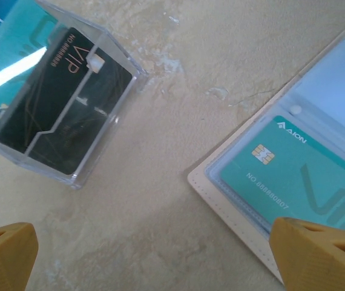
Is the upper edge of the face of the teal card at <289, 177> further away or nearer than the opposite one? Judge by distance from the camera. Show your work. Normal (right, down, forward): [-0.19, -0.27, -0.94]
Result: Further away.
